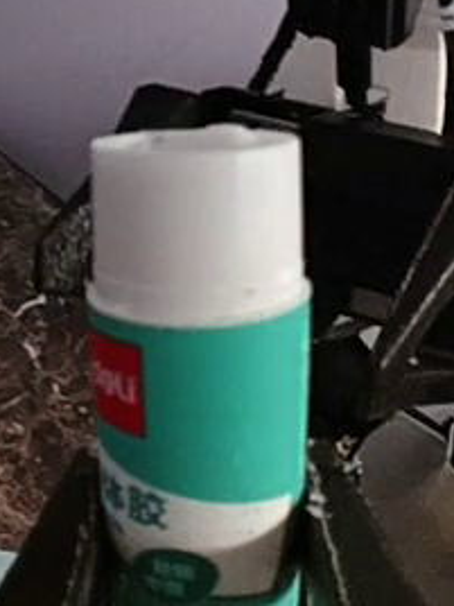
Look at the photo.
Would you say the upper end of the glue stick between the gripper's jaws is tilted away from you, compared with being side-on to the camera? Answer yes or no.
No
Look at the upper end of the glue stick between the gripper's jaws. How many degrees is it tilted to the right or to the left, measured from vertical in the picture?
0°
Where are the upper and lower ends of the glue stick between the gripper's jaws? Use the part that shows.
x=197, y=125 and x=199, y=604
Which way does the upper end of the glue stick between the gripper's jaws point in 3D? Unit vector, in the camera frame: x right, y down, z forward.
(0.00, -0.95, -0.31)
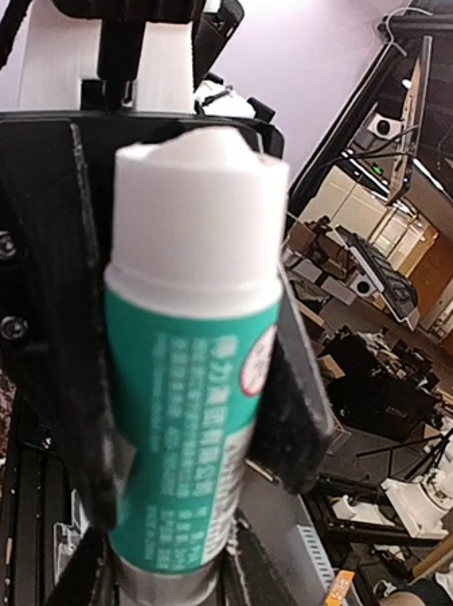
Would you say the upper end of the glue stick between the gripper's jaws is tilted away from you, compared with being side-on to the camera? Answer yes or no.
No
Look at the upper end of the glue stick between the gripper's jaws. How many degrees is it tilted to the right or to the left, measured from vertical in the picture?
5° to the right
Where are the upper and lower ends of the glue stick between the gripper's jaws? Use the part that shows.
x=206, y=126 and x=161, y=605
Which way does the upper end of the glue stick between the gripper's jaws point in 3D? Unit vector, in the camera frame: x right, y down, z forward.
(0.10, -0.93, -0.34)
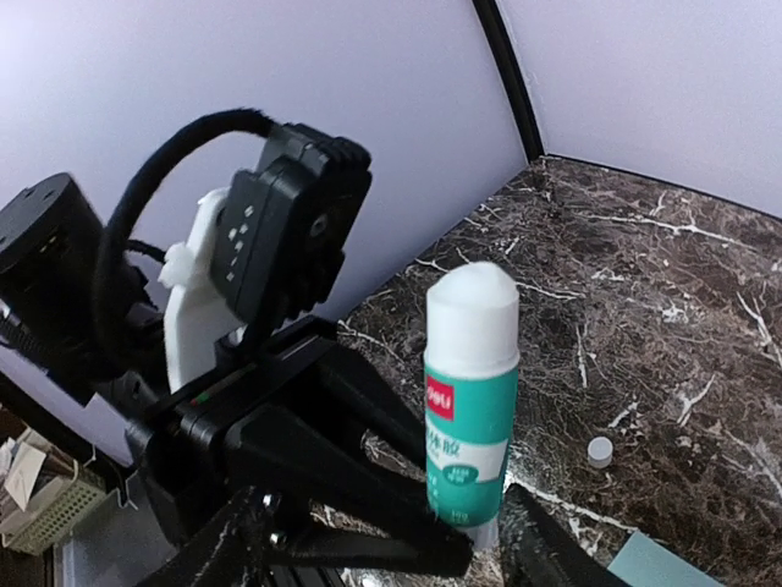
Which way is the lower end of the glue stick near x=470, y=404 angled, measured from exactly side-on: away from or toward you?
Away from me
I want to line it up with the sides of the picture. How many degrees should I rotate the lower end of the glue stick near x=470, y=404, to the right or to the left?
Turn it 3° to the right
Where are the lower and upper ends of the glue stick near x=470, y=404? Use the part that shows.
x=458, y=547 and x=474, y=262
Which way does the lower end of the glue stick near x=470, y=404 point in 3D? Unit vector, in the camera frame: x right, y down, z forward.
(0.04, 0.96, 0.27)
